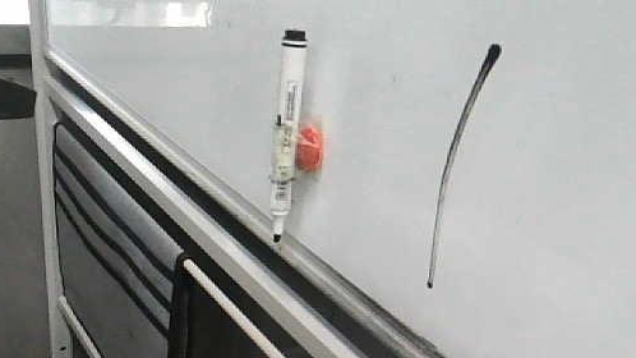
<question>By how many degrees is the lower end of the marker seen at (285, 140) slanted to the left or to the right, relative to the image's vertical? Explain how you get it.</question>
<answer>Ends: lower (276, 242); upper (295, 29)
Result: left by 5 degrees</answer>
